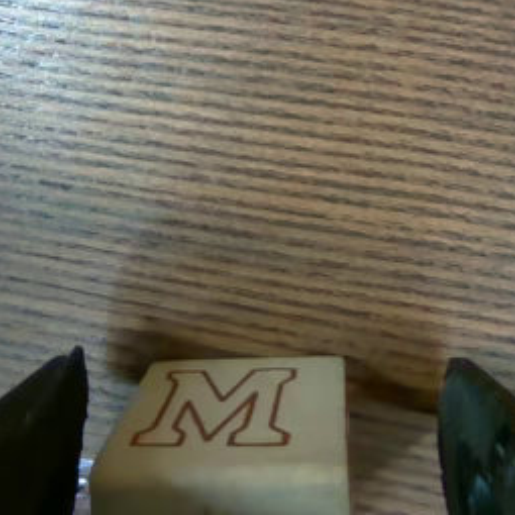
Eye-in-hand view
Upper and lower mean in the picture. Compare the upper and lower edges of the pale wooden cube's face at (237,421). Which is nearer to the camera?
Lower.
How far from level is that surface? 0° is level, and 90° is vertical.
89°.
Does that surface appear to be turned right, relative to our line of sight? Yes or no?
No.
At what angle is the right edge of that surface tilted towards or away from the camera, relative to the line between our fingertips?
4° towards.
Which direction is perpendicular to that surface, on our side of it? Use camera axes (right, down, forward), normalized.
x=-0.07, y=-0.95, z=-0.30
